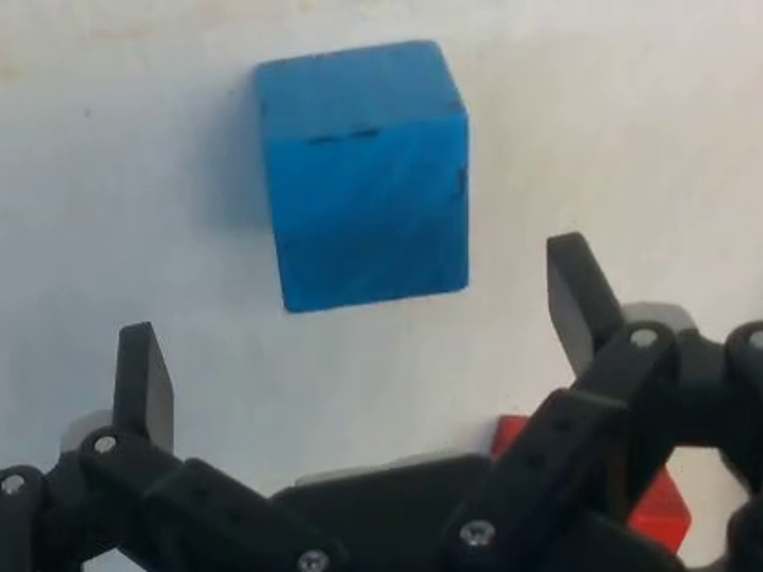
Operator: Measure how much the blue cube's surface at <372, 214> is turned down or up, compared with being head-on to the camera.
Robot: Down by 30°
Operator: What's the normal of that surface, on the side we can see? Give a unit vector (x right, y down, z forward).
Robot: (0.12, 0.55, -0.83)
